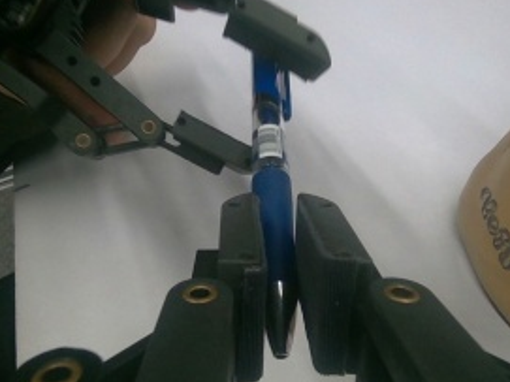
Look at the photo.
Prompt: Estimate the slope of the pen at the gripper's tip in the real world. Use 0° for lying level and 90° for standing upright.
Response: 2°

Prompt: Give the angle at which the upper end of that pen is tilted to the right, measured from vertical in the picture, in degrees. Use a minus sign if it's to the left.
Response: -5

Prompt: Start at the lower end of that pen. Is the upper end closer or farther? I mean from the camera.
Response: Farther

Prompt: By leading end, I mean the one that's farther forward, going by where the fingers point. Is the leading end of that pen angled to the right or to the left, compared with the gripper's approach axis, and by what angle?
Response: 0°

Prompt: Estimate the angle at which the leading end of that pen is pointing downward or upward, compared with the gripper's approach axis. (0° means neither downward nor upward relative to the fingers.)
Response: 32° upward

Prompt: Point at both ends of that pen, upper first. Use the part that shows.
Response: x=262, y=54 and x=287, y=356

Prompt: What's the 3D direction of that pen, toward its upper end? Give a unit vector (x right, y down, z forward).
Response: [-0.03, -0.75, 0.66]

